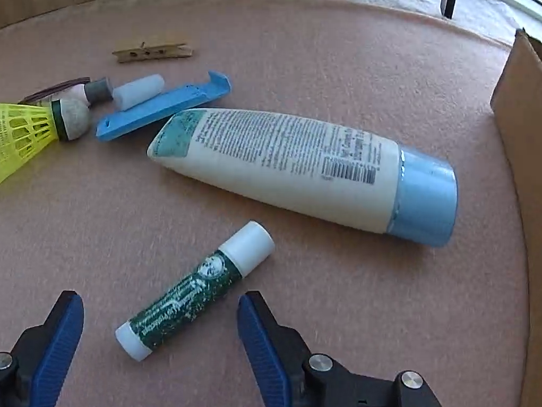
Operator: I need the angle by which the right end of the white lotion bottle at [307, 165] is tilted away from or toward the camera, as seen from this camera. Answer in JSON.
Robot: {"direction": "toward", "degrees": 10}
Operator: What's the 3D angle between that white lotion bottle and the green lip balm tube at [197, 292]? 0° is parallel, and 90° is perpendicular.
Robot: 67°
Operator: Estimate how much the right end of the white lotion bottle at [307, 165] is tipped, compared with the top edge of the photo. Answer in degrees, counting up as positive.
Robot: -15
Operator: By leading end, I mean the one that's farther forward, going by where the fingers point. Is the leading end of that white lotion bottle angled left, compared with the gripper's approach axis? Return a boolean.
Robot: true
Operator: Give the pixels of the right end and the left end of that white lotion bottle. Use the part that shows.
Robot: [457, 213] and [150, 131]
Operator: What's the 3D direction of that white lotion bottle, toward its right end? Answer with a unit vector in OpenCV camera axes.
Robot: (0.94, 0.27, -0.21)
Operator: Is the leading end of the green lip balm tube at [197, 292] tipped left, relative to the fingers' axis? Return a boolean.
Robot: false
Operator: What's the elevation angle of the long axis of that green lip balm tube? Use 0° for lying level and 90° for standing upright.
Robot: 1°
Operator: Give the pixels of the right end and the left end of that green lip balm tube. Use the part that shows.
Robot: [266, 230] and [124, 350]
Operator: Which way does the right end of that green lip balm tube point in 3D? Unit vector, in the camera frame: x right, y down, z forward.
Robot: (0.68, -0.61, 0.40)
